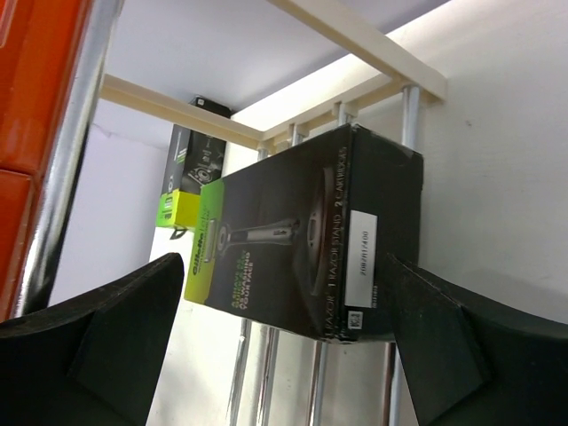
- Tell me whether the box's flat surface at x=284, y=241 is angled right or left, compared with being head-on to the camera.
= Left
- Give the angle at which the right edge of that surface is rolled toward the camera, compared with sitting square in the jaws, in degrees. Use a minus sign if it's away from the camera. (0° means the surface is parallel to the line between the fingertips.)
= 55
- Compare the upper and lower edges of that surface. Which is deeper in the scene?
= The upper edge
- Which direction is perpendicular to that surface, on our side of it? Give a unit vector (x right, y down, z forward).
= (-0.81, -0.20, -0.55)
